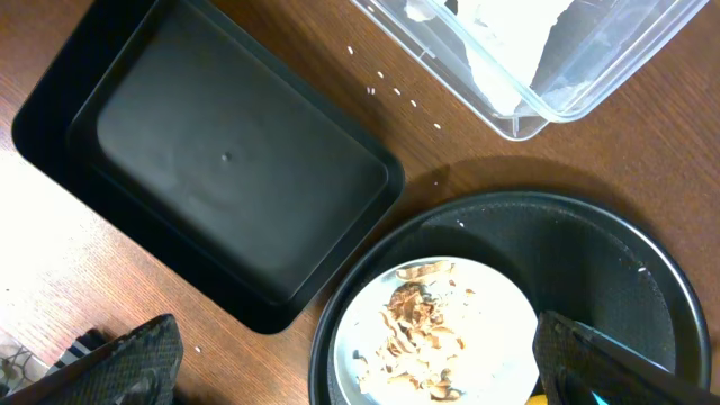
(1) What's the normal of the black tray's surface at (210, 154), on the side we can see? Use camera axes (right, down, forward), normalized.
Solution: (0.00, 0.13, -0.99)
